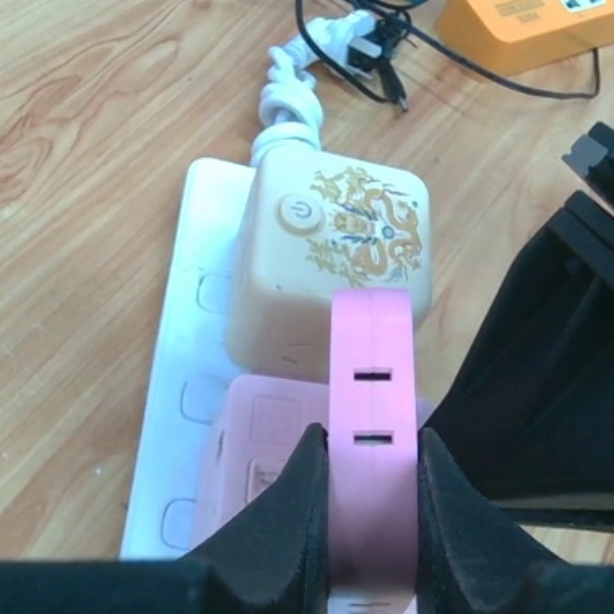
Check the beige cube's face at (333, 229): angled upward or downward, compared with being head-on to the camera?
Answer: Up
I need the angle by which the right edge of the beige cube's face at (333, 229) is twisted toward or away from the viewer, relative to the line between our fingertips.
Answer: Away by 17°
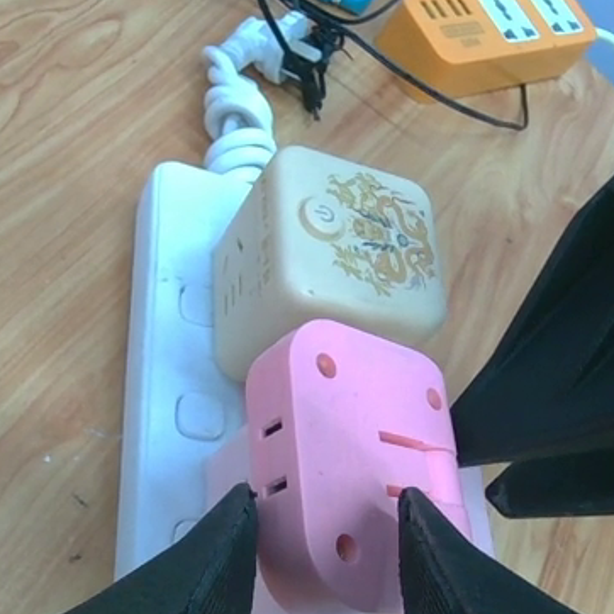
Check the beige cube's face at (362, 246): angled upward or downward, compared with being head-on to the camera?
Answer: Up
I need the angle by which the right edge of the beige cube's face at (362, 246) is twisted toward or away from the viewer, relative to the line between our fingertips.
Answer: Away by 27°
